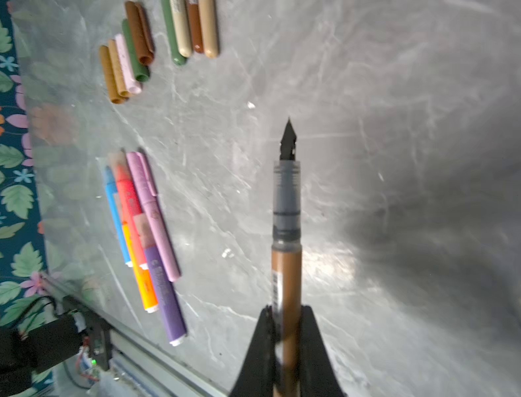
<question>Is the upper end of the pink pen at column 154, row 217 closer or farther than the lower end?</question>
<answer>farther</answer>
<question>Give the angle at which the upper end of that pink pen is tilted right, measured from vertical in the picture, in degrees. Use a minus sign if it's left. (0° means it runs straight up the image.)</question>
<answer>-18</answer>
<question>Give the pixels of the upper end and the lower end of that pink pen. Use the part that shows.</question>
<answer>column 133, row 151 and column 175, row 280</answer>
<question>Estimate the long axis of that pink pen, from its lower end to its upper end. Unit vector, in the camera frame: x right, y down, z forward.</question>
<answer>x=-0.37, y=-0.92, z=0.12</answer>
